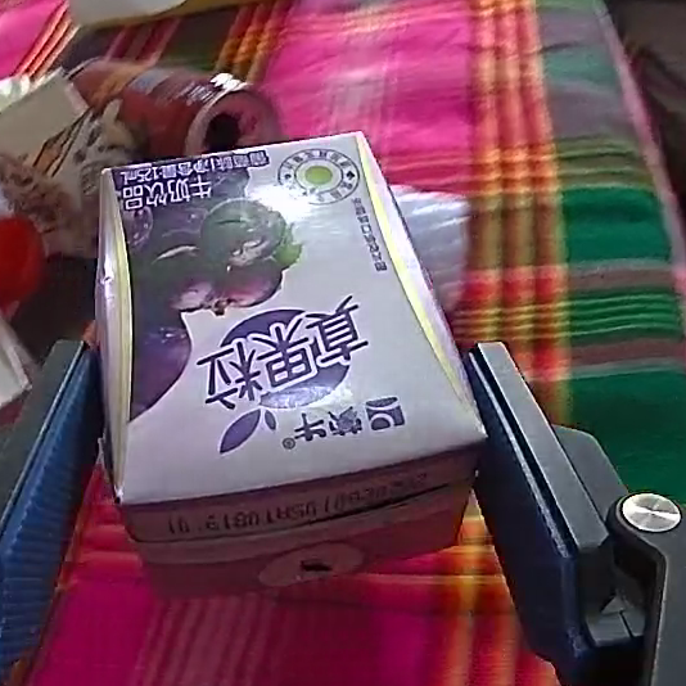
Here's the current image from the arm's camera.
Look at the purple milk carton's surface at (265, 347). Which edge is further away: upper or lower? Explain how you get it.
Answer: Normal (right, down, forward): (-0.01, -0.56, -0.83)
Result: Upper.
